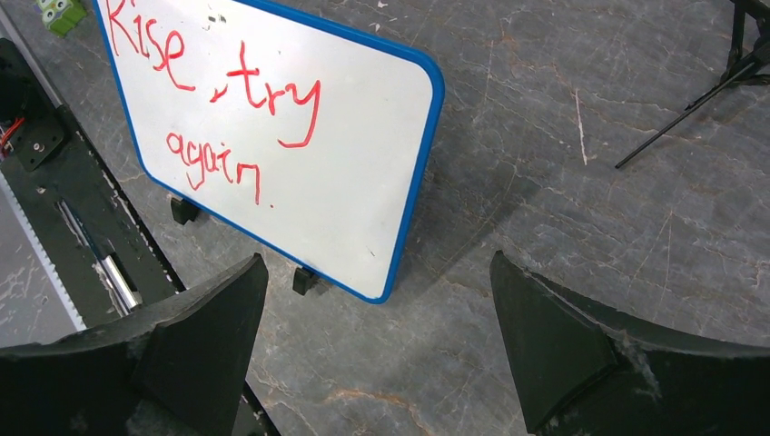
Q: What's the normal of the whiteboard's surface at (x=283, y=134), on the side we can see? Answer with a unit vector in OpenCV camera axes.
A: (-0.47, 0.51, -0.72)
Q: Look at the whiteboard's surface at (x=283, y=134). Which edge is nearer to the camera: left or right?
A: right
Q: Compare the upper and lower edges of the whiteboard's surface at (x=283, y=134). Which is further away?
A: lower
